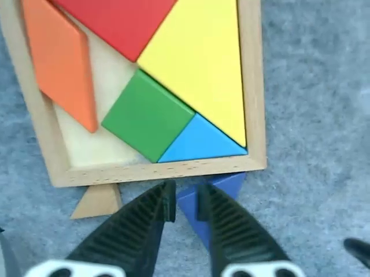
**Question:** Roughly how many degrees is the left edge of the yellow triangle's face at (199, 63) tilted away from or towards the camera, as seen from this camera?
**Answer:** away from the camera by 1°

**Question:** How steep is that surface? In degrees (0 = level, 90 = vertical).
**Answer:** 2°

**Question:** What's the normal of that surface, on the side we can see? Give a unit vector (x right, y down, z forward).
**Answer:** (-0.07, 0.33, -0.94)

